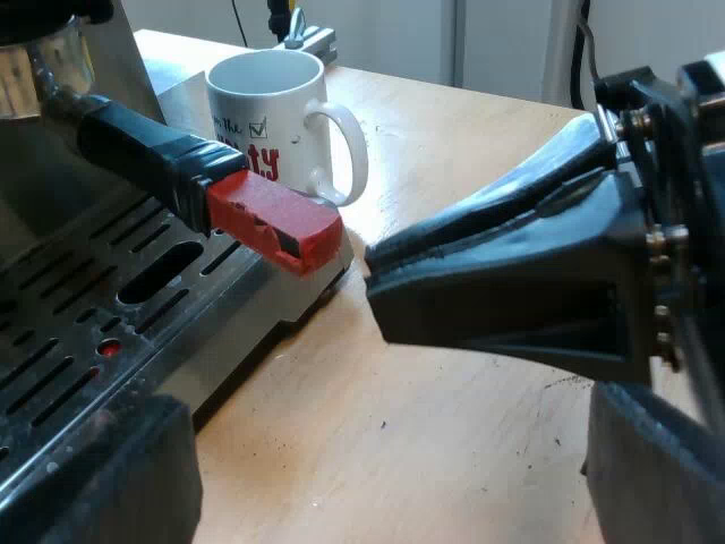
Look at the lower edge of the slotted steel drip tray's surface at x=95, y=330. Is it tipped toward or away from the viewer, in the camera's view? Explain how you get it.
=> Normal (right, down, forward): (-0.04, -0.79, -0.62)
Result: toward
